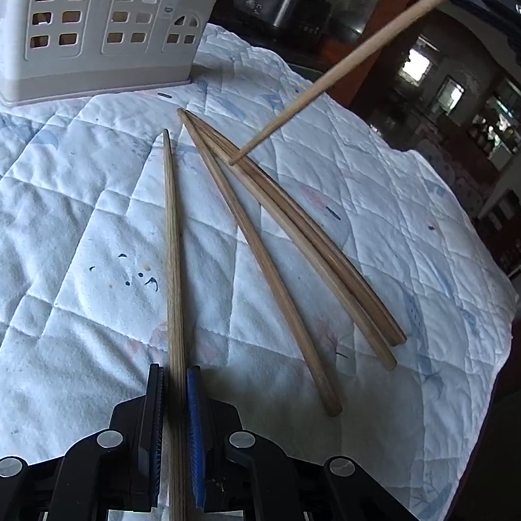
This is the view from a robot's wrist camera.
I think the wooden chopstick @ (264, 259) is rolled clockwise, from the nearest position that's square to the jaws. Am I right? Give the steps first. Ends: upper (176, 110); lower (334, 416)
Axis, lower to upper (right, down, forward): (-0.41, -0.81, 0.41)
Fingers: (-0.27, -0.16, 0.95)
Result: No
